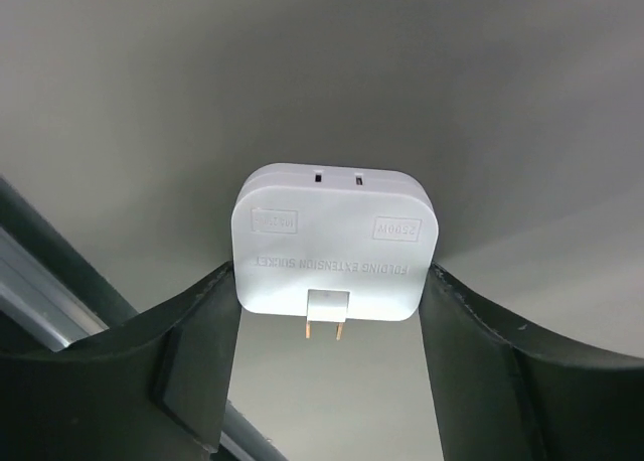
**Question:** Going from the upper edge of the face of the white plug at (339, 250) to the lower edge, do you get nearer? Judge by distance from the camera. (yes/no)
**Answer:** No.

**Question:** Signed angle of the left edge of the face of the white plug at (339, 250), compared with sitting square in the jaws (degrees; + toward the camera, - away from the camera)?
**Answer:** 0

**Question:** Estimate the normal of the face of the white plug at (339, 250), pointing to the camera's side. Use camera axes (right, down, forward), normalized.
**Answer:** (-0.02, 0.59, -0.81)

